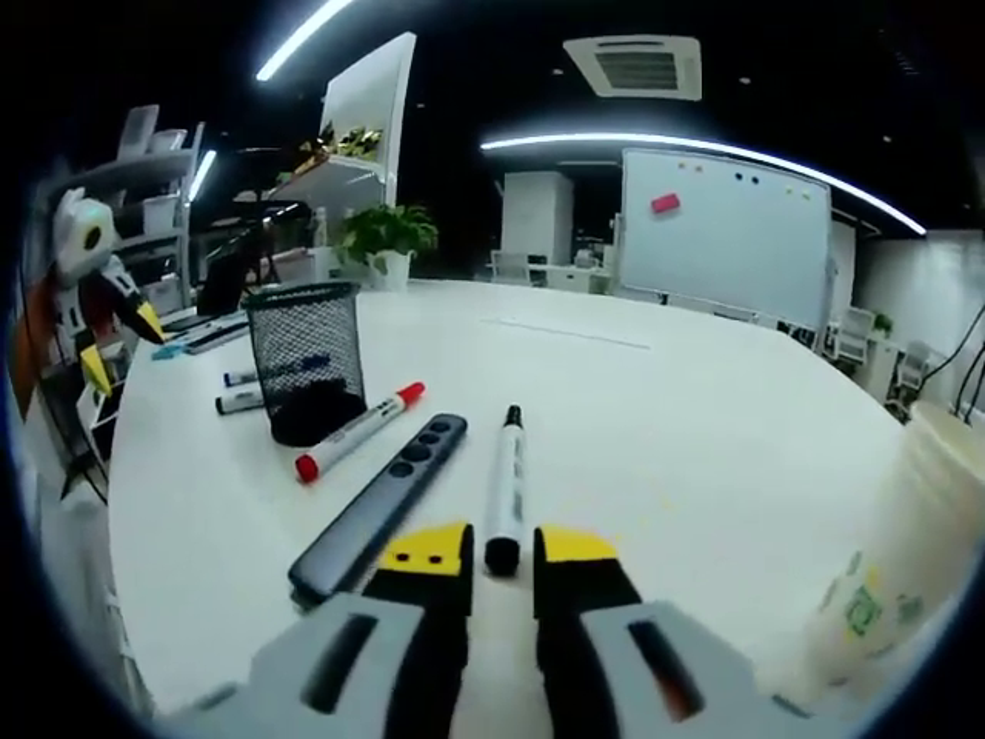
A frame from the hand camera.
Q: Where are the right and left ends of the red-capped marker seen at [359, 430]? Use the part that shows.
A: [424, 386] and [297, 474]
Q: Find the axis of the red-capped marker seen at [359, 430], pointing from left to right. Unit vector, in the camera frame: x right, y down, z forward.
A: (0.36, -0.31, 0.88)
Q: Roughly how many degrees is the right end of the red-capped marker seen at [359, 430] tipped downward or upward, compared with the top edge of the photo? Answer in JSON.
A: {"direction": "up", "degrees": 35}
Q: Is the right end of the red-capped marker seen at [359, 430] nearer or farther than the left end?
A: farther
